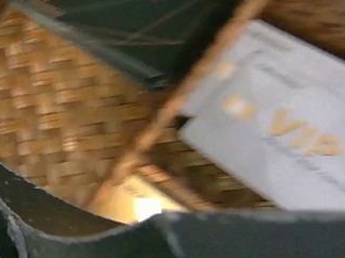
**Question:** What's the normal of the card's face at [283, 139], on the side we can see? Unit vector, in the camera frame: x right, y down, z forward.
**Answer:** (0.10, -0.03, -0.99)

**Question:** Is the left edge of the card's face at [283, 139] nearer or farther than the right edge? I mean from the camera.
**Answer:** nearer

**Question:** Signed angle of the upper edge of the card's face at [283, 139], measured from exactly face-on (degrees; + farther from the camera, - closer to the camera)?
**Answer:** 1

